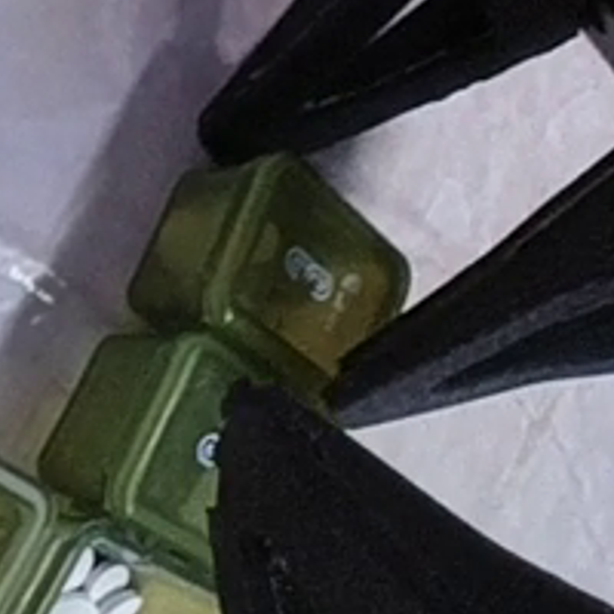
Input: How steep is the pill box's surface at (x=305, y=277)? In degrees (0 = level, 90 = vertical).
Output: 2 degrees
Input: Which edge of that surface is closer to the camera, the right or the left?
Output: left
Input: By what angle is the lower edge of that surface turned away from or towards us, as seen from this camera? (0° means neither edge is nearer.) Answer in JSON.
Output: {"direction": "towards", "degrees": 4}
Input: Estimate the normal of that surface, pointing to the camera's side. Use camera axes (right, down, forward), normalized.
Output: [0.71, -0.02, -0.71]
